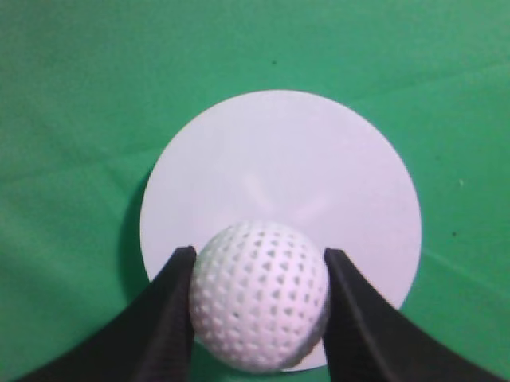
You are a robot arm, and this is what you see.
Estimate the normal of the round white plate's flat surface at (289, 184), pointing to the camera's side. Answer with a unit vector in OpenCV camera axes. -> (-0.06, 0.02, -1.00)
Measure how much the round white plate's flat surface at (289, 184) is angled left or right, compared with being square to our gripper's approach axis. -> 3° left
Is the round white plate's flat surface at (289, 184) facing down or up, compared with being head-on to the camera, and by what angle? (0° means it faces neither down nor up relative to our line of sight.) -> 0°
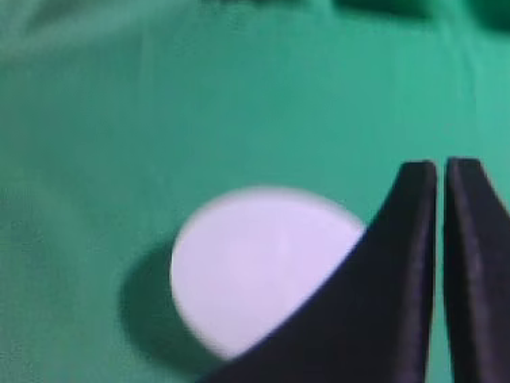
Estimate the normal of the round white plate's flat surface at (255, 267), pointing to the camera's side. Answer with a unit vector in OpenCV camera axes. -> (0.17, -0.75, -0.64)
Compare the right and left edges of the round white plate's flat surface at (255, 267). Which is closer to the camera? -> Left
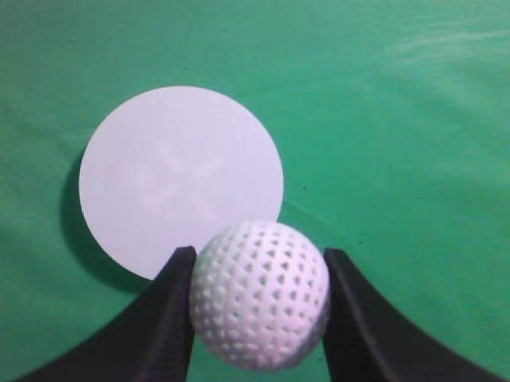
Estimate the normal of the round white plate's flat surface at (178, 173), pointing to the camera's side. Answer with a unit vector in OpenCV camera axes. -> (0.07, -0.07, -1.00)
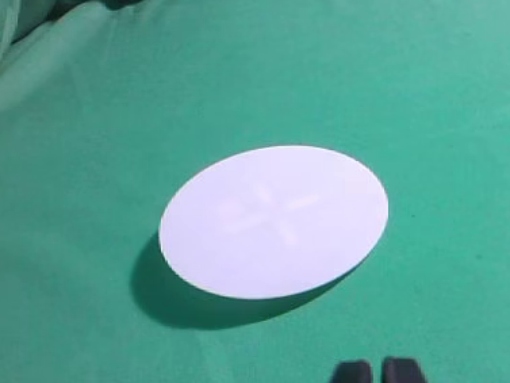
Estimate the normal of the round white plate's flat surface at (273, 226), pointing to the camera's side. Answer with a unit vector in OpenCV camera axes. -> (-0.22, -0.76, -0.61)
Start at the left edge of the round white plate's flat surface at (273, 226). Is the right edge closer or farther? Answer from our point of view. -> Closer
